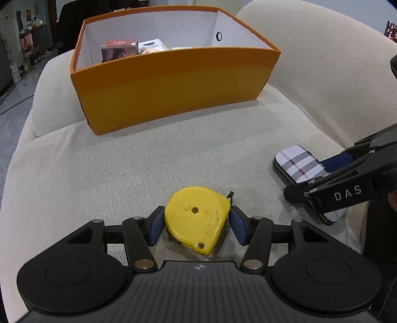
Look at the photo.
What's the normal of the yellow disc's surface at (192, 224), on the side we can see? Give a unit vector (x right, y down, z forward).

[0.00, -0.61, -0.79]

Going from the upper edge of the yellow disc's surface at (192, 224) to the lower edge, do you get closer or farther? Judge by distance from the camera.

closer

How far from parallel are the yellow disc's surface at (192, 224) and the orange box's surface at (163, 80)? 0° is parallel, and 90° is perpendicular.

85 degrees

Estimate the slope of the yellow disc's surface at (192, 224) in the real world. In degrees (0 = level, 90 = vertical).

5 degrees

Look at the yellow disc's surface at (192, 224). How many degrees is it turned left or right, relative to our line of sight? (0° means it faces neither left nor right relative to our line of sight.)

1 degree left

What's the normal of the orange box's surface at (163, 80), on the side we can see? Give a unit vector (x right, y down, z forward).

[0.42, 0.77, -0.48]

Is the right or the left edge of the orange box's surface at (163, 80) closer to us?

left

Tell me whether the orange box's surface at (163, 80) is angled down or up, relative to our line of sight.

down

